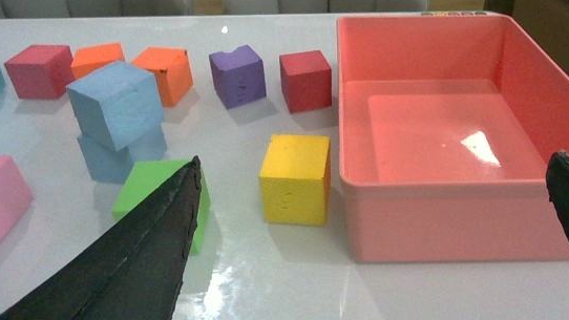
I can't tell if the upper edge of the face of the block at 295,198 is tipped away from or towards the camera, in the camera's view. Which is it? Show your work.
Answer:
Normal (right, down, forward): [-0.18, 0.67, -0.72]
Result: towards
